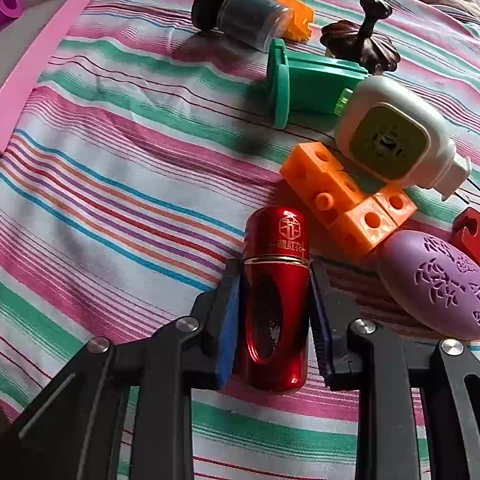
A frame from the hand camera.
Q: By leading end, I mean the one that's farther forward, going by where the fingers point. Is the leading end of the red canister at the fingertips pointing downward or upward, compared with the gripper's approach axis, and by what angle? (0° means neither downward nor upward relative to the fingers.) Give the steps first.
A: Ends: upper (279, 206); lower (270, 392)
Axis, lower to upper (right, down, forward): x=0.08, y=-0.98, z=0.21
Fingers: x=0.10, y=-0.41, z=0.91
Result: upward by 53°
